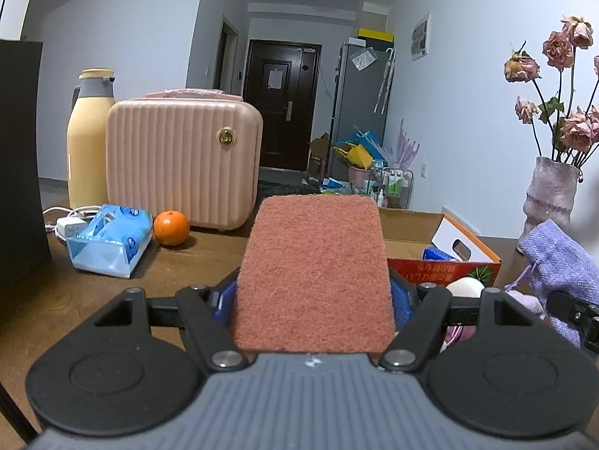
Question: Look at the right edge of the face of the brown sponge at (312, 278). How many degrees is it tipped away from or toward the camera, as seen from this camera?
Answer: 3 deg toward.

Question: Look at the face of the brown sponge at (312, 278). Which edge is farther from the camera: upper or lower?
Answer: Upper.

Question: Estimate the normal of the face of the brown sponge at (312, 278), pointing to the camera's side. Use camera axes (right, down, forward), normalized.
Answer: [-0.07, -0.74, -0.67]

